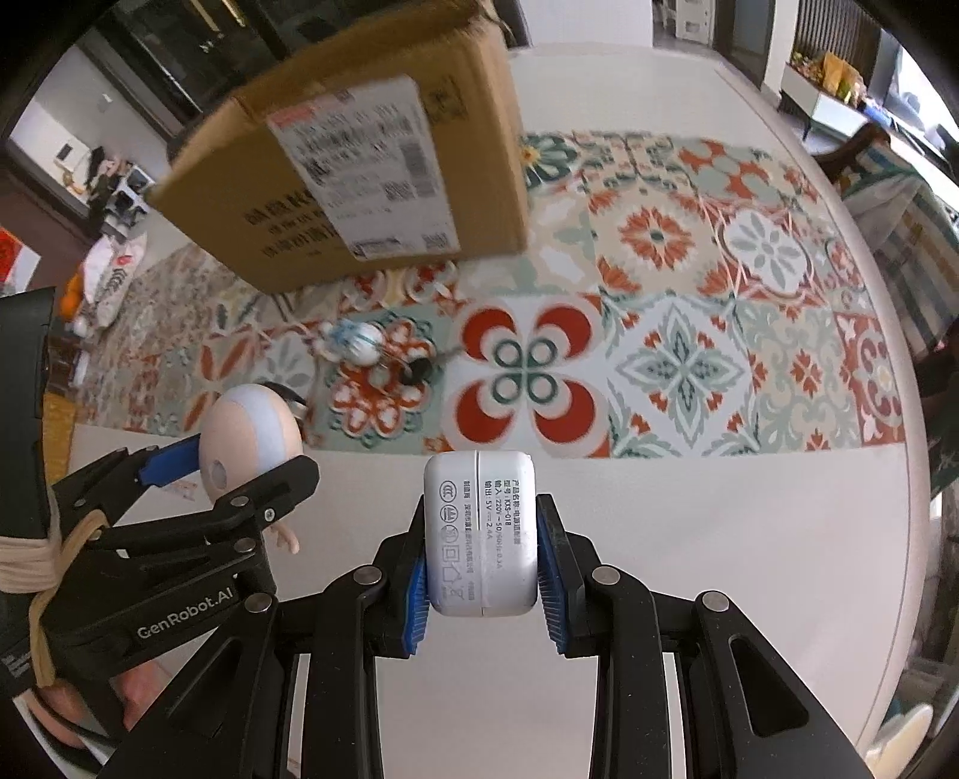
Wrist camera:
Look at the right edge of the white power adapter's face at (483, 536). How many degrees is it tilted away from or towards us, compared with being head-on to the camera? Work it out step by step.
Normal (right, down, forward): [-0.03, -0.29, -0.96]
Result: 1° towards
